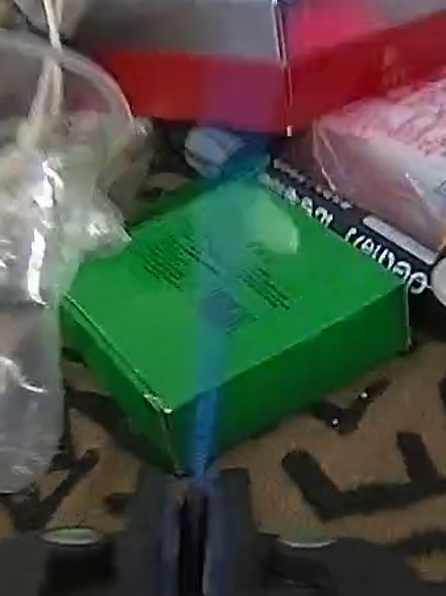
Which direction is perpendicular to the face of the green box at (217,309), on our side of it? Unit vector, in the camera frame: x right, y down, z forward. x=-0.08, y=-0.77, z=-0.63
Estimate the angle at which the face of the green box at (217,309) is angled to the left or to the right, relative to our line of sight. Left by 7 degrees.
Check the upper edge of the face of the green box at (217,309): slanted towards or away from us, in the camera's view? Away.
